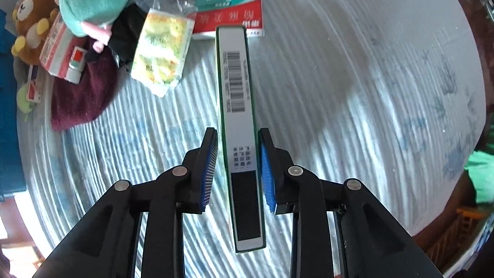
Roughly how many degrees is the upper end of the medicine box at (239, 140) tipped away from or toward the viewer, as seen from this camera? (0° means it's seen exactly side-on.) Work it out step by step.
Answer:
Ends: upper (230, 25); lower (249, 252)
Axis, lower to upper (right, down, forward): [-0.08, -1.00, -0.02]
Result: 1 degree toward
